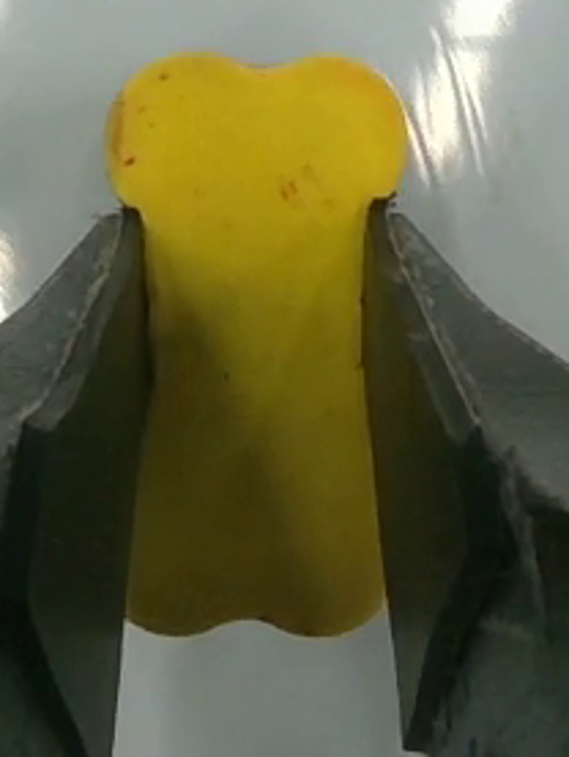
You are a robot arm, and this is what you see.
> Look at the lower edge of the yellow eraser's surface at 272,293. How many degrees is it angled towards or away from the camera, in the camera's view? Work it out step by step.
Normal (right, down, forward): x=0.03, y=0.18, z=-0.98
Result: 6° away
